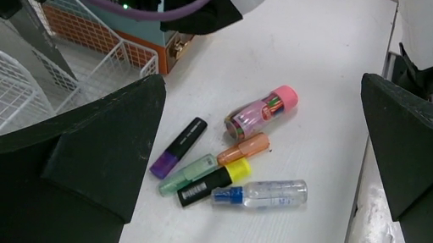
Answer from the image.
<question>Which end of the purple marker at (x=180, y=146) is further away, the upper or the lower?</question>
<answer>Upper.</answer>
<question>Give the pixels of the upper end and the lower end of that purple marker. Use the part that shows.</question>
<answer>(x=203, y=120) and (x=155, y=175)</answer>
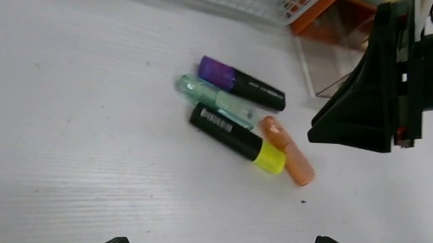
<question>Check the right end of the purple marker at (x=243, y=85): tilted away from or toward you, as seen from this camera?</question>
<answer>Away.</answer>
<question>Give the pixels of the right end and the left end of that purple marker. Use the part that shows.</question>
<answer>(x=285, y=105) and (x=199, y=65)</answer>
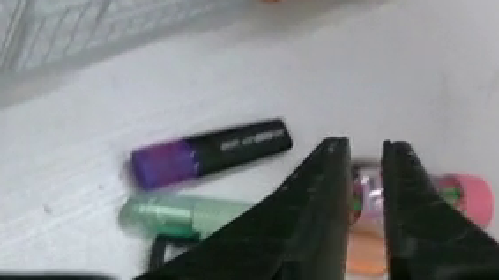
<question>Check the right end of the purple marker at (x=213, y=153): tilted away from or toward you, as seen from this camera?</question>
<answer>Away.</answer>
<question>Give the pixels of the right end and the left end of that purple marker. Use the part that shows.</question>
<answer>(x=290, y=135) and (x=132, y=173)</answer>
